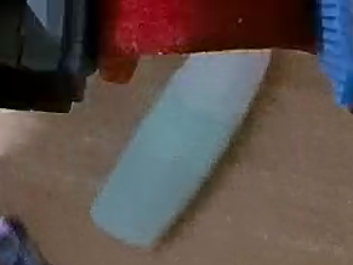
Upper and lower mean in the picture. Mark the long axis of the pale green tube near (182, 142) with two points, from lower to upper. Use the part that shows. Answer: (115, 238) and (246, 41)
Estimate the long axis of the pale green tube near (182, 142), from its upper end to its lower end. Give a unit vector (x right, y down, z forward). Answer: [-0.52, 0.85, 0.03]
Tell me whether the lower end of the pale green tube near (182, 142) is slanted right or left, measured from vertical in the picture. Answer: Left
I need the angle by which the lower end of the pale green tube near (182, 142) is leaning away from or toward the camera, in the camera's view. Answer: Away from the camera by 2 deg
